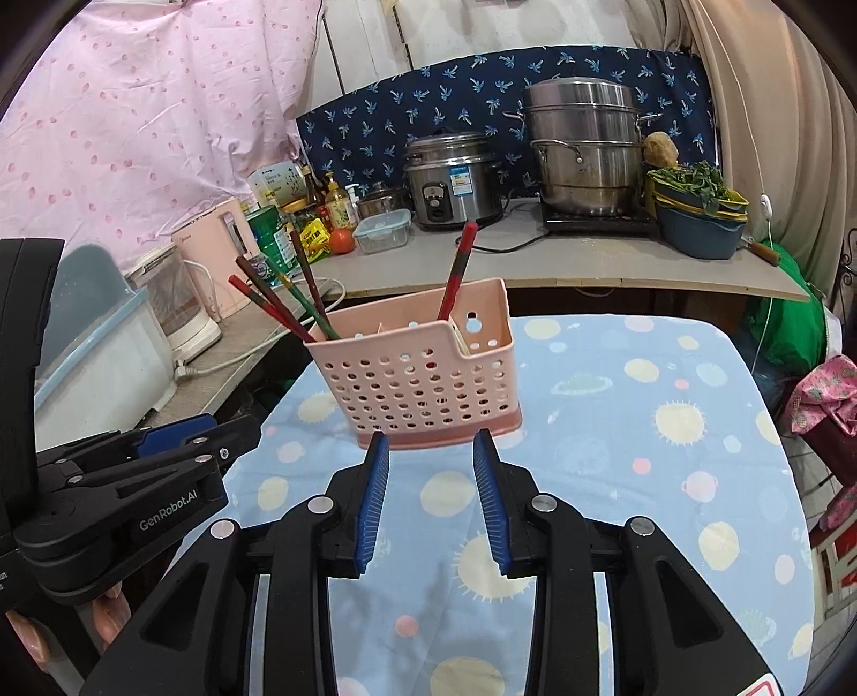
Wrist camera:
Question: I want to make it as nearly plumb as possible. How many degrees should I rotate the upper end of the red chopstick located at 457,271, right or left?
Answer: Turn it 27 deg left.

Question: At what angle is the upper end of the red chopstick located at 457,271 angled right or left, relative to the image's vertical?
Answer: 17 deg right.

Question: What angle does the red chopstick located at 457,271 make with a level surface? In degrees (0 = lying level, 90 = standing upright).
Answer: 63 deg.

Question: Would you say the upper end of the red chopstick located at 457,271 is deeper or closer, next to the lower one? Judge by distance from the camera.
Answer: Closer.

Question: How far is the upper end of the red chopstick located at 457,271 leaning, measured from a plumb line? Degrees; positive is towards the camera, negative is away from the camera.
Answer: 2

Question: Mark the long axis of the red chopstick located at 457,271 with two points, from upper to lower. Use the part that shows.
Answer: 473,221 and 442,320

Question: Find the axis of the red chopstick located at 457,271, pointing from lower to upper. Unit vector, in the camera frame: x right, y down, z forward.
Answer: [0.24, -0.78, -0.58]

